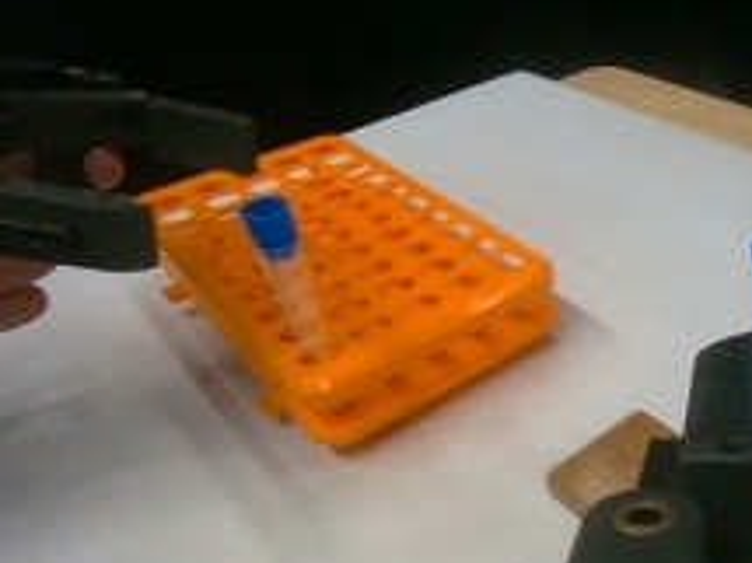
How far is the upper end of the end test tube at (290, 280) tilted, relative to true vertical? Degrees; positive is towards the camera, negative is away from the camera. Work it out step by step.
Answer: Ends: upper (262, 196); lower (317, 360)
Axis, lower to upper (right, down, forward): [-0.16, -0.79, -0.59]
Up: [-0.29, -0.82, -0.49]
Result: 8
